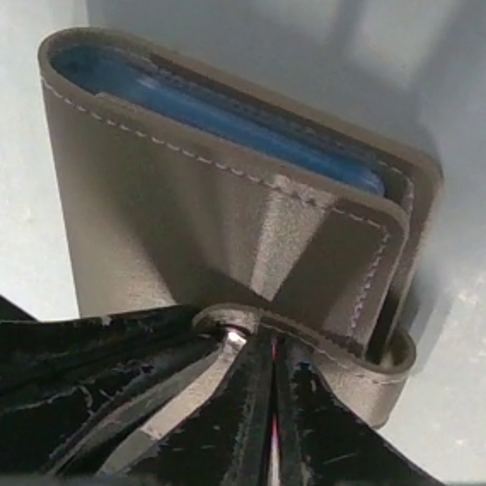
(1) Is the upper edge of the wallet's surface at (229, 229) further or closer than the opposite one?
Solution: Closer.
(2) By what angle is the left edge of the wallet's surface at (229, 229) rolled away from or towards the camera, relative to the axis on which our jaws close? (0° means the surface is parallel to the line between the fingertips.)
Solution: 24° away from the camera.
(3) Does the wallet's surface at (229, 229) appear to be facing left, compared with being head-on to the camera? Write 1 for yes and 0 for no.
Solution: 1
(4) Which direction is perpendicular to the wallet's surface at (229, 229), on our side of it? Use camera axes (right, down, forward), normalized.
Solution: [-0.44, 0.61, -0.66]
